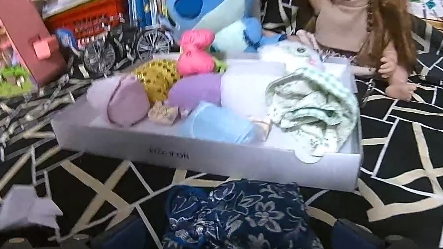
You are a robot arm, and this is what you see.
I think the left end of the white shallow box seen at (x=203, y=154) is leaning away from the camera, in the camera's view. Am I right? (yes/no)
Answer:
yes
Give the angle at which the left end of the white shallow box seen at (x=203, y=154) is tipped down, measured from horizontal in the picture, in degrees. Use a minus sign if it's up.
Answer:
-10
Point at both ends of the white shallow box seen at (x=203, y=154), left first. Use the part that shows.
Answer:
(x=50, y=125) and (x=358, y=181)
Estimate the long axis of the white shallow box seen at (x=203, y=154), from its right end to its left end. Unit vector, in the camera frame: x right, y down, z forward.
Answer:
x=-0.92, y=-0.12, z=0.38
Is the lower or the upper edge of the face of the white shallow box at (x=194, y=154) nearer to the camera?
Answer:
the upper edge
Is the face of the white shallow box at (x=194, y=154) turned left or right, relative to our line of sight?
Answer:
left
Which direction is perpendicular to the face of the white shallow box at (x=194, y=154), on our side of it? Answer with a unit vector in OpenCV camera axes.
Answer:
x=-0.34, y=0.52, z=-0.79
